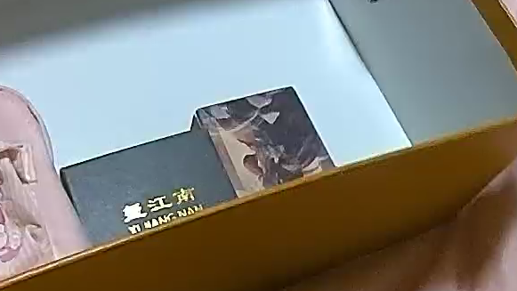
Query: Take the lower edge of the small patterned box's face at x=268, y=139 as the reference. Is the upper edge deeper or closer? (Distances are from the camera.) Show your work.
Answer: Normal (right, down, forward): x=0.23, y=-0.53, z=-0.82
Result: deeper
